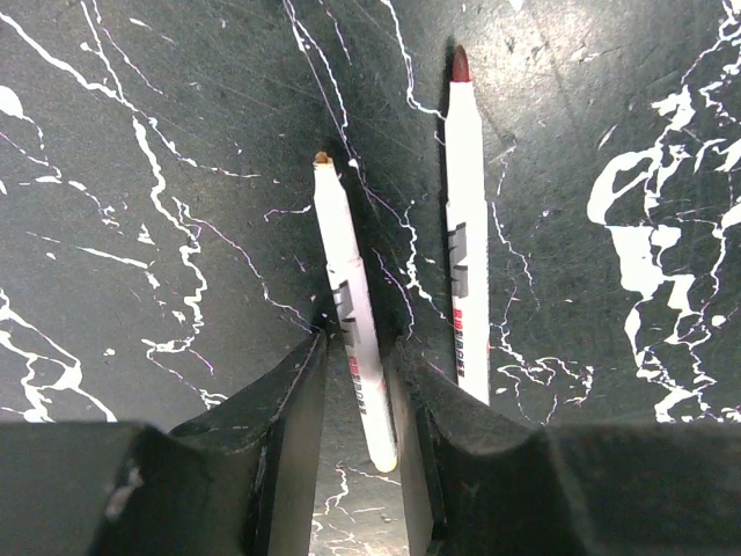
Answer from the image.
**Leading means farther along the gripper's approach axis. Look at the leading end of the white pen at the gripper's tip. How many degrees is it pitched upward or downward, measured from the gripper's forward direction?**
74 degrees upward

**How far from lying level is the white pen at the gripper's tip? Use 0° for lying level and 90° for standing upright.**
4 degrees

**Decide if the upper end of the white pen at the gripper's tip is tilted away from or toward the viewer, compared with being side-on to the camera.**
Toward the viewer

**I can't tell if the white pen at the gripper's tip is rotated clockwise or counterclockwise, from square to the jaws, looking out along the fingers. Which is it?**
Counterclockwise

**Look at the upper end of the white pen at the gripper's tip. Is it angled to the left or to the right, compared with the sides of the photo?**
To the left

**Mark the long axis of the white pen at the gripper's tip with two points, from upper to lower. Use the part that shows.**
322,152 and 387,472

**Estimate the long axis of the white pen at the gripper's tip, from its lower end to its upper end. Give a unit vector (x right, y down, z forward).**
(-0.14, -0.83, -0.55)

